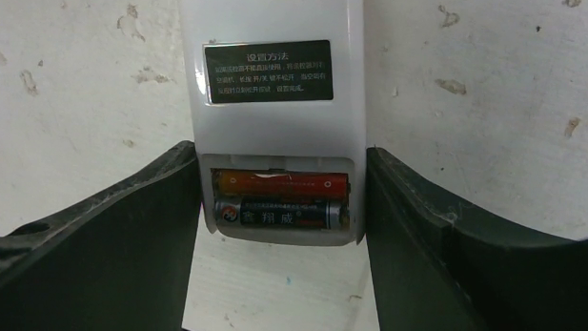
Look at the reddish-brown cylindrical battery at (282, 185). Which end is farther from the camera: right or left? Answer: Left.
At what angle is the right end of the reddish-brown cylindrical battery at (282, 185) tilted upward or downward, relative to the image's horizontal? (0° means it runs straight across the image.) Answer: Down by 2°.
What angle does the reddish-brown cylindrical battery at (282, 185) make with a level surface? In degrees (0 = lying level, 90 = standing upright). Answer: 2°.
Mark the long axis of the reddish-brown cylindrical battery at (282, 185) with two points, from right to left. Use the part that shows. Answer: (348, 186) and (216, 183)
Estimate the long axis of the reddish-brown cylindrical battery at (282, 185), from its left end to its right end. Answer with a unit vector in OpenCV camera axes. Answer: [0.98, 0.02, -0.17]
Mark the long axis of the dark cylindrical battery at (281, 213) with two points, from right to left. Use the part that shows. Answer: (347, 216) and (214, 211)
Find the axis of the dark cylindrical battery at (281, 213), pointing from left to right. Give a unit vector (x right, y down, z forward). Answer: [0.99, 0.02, -0.13]
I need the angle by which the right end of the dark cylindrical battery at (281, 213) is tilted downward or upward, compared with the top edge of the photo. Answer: Down by 2°.
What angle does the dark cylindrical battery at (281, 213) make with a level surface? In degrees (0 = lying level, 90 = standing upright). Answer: 4°.
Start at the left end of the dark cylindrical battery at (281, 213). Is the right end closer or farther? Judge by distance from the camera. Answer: Closer.
